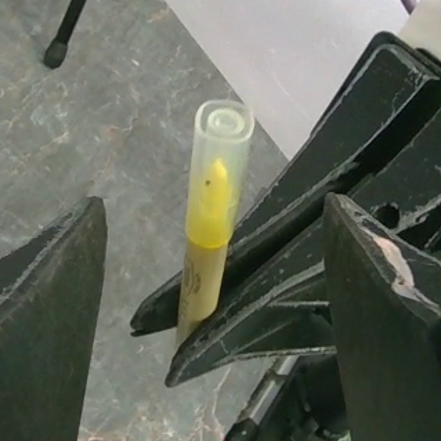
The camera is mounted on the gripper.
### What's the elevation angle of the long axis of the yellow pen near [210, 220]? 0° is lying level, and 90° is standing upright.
55 degrees

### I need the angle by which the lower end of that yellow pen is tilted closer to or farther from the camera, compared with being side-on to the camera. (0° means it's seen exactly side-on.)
53 degrees farther

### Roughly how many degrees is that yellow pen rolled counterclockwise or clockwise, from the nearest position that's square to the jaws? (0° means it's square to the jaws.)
6 degrees CW

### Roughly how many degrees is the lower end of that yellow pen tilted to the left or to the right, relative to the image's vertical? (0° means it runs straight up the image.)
8 degrees left

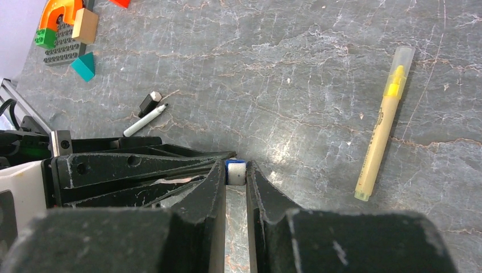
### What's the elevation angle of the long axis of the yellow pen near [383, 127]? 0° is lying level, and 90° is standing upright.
0 degrees

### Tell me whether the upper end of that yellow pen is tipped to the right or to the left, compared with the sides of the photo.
Right

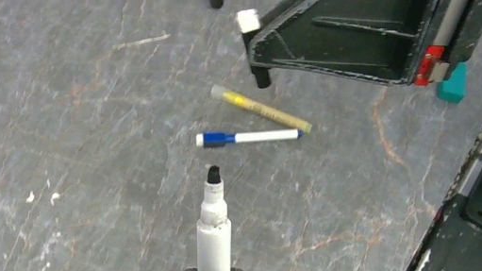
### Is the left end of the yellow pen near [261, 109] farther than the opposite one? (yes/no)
Yes

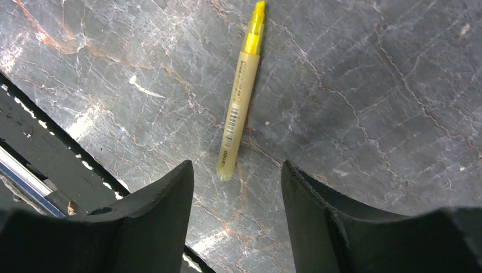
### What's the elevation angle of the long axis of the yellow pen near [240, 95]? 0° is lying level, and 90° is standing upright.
3 degrees

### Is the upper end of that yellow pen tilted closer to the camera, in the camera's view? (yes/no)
Yes

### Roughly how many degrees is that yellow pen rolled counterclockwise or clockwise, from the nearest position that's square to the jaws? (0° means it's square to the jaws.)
14 degrees CW

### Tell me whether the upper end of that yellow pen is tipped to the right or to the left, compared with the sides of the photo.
Right

